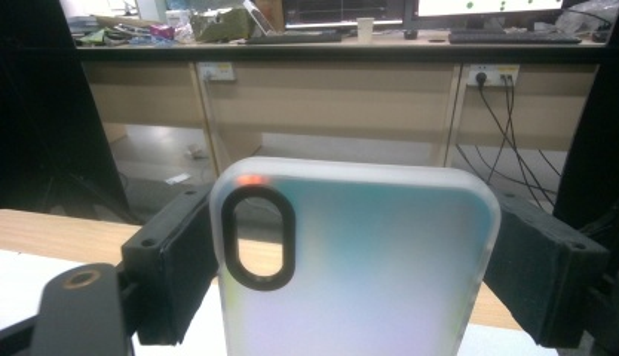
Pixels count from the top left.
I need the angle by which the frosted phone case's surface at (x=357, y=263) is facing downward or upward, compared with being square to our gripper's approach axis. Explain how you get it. Normal (right, down, forward): (-0.06, 0.36, -0.93)
Fingers: (0.01, -0.31, 0.95)
Result: down by 3°
